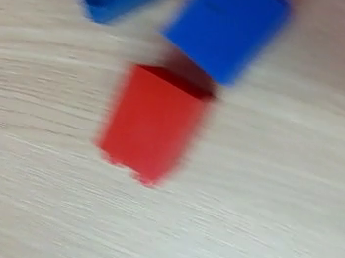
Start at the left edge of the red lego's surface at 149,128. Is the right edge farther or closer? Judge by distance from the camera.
Closer
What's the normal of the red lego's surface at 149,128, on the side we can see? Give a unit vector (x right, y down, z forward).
(-0.30, 0.11, -0.95)
